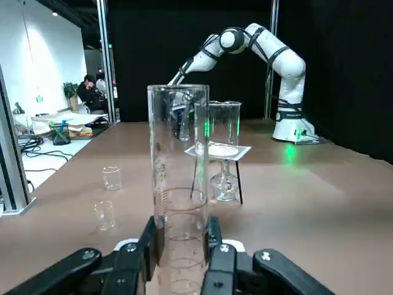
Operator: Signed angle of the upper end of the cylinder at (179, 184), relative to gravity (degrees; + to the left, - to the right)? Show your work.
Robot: Ends: upper (175, 85); lower (184, 294)
Axis, lower to upper (right, down, forward): [-0.03, -0.98, -0.21]
Up: [-0.01, -0.96, -0.28]
Result: 0
